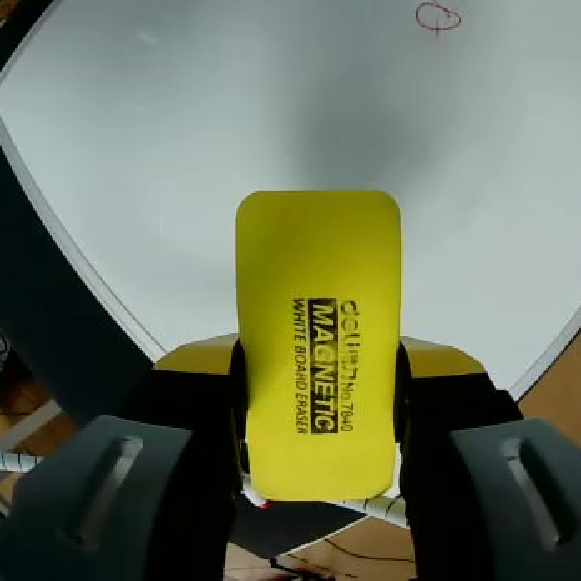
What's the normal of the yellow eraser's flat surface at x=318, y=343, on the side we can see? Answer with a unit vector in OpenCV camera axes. [-0.09, 0.13, -0.99]
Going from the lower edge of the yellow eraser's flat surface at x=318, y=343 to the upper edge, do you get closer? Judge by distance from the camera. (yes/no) yes
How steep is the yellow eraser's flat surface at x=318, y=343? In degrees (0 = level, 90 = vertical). 7 degrees
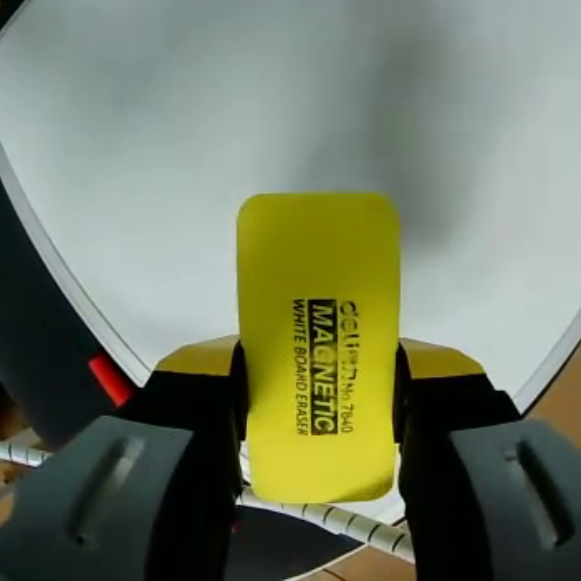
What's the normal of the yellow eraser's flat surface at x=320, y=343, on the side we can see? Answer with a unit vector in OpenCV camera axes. [-0.02, 0.02, -1.00]
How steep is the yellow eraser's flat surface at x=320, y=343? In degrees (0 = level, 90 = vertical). 9 degrees
